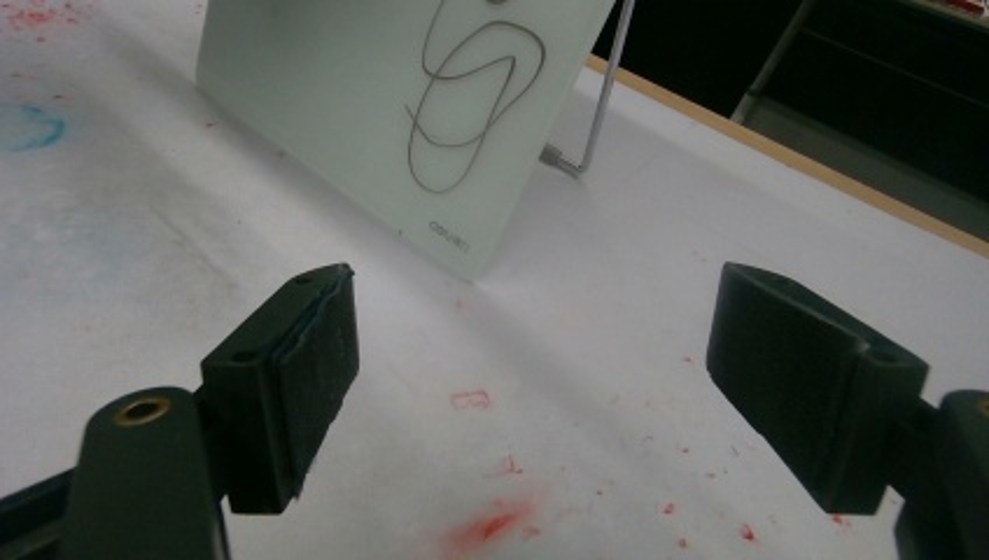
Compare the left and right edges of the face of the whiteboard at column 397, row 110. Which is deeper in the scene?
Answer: Left.
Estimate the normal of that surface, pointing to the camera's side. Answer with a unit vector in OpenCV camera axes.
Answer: (-0.47, 0.22, -0.85)
